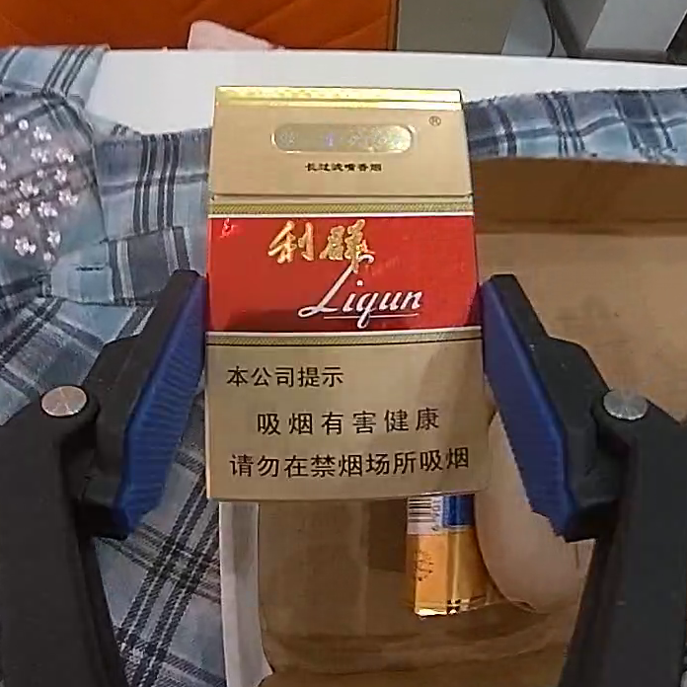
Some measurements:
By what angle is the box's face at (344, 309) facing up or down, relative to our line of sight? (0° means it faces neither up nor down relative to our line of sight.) 3 degrees up
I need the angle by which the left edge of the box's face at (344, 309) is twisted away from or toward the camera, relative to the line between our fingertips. 1 degree toward
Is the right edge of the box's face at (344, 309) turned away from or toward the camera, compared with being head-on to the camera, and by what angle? 3 degrees away
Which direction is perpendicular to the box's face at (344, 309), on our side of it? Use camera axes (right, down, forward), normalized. x=0.05, y=0.01, z=-1.00
